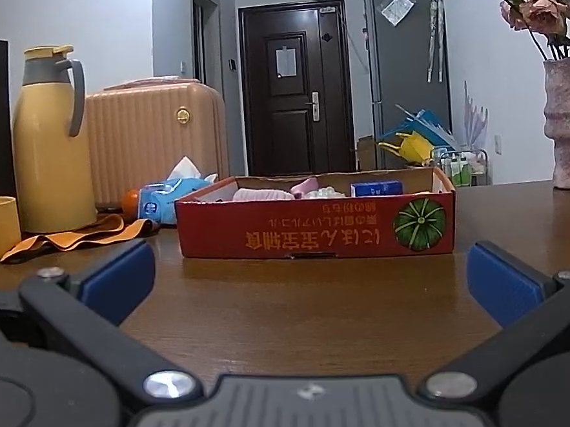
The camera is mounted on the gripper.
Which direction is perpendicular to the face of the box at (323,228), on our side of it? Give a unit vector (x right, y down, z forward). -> x=-0.21, y=0.26, z=-0.94
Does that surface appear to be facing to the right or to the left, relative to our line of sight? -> Left.
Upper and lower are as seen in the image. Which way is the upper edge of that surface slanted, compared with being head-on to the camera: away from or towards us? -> Towards.
